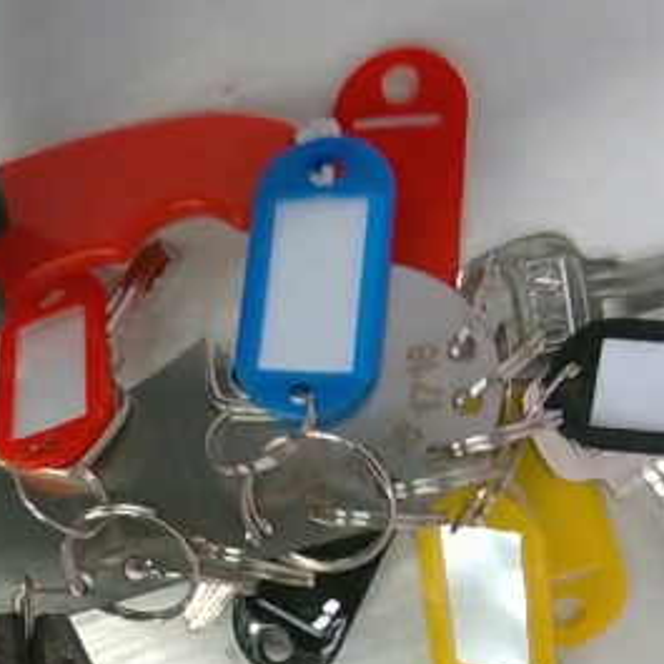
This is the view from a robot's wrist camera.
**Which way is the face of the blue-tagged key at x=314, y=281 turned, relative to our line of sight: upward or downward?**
Up.

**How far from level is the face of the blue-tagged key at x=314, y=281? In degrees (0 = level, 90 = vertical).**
24°.

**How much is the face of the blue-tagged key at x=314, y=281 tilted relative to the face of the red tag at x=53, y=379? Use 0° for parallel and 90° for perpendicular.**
21°.

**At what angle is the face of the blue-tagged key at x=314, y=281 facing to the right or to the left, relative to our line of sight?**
Left by 10°.

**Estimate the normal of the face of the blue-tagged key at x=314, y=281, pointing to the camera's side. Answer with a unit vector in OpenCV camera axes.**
(-0.13, -0.37, -0.92)

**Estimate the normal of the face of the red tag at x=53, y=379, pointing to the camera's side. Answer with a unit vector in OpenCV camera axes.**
(-0.17, -0.67, -0.72)

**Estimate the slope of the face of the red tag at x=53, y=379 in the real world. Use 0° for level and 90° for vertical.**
44°.

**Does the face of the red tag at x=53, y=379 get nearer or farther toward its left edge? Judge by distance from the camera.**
Farther.

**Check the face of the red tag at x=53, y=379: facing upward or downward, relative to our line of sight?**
Up.

